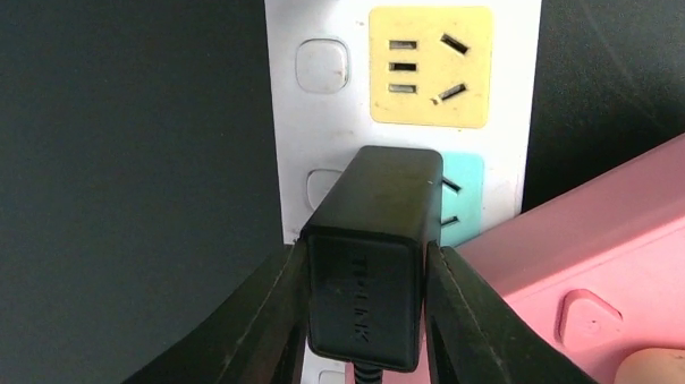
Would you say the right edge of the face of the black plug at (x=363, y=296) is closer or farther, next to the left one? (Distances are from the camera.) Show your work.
Normal (right, down, forward): x=-0.25, y=0.46, z=-0.85
Result: Closer
